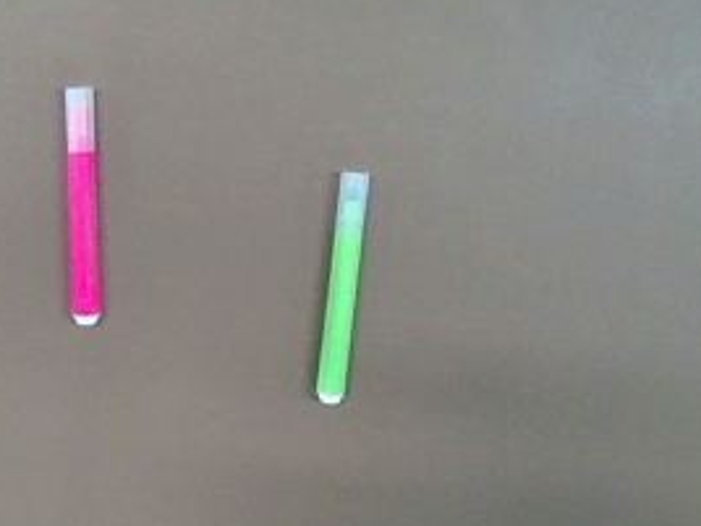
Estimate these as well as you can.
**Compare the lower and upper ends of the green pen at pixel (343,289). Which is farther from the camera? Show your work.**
Ends: upper (356,173); lower (329,404)
Axis, lower to upper (right, down, forward): (0.11, -0.98, -0.14)
Result: lower

